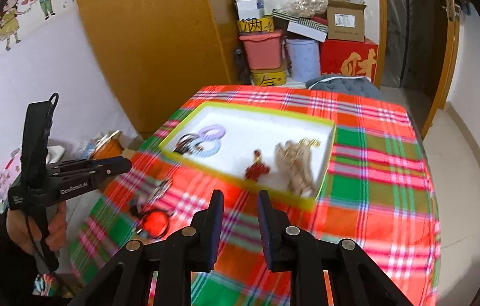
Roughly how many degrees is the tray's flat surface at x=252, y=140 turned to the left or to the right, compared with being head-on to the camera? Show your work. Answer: Normal (right, down, forward): x=-0.19, y=-0.67, z=-0.72
Result: 12° left.
